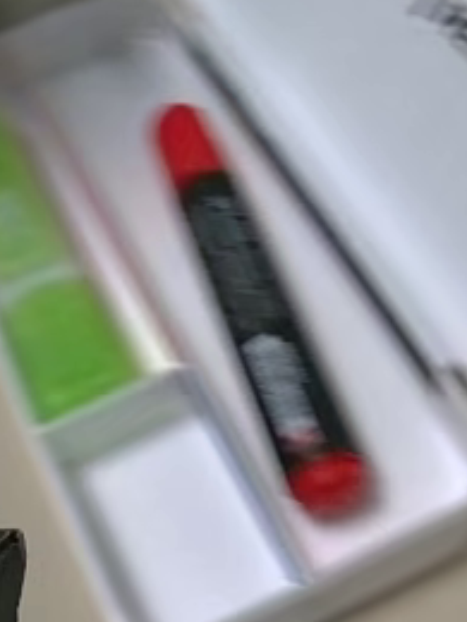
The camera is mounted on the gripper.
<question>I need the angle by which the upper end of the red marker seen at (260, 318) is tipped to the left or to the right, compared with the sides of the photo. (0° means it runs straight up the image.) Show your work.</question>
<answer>Ends: upper (172, 107); lower (342, 516)
Result: 23 deg to the left</answer>
